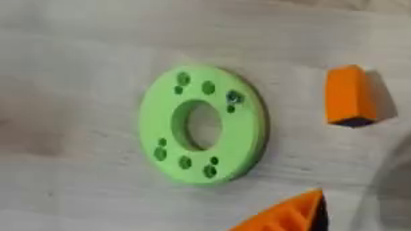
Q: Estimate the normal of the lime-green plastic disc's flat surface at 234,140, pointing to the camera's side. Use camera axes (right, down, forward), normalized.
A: x=-0.43, y=-0.04, z=-0.90
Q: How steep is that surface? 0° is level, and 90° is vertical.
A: 0°
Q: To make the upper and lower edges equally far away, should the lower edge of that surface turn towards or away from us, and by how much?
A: 0°
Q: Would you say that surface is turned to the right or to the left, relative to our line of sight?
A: To the left
